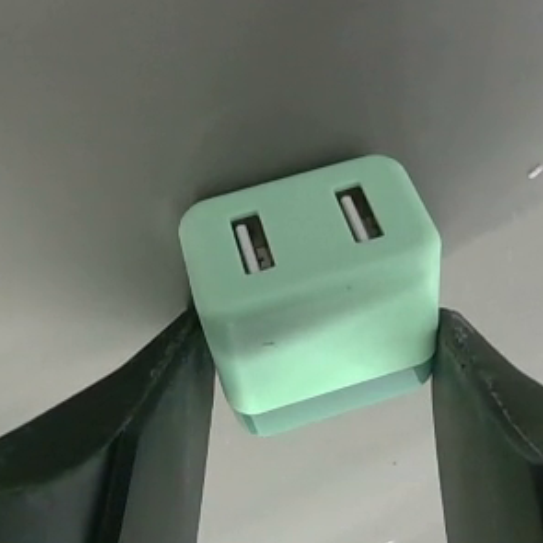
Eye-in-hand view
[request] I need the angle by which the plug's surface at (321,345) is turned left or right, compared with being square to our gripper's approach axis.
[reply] right by 15 degrees
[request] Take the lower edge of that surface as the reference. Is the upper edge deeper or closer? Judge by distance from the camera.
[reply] closer
